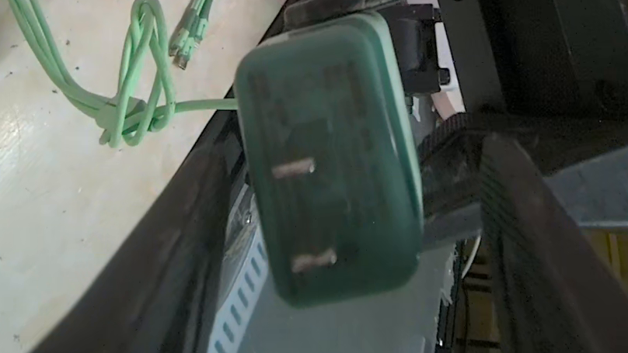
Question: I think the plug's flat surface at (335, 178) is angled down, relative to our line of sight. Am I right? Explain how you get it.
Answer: Normal (right, down, forward): (-0.19, 0.35, -0.92)
Result: Yes.

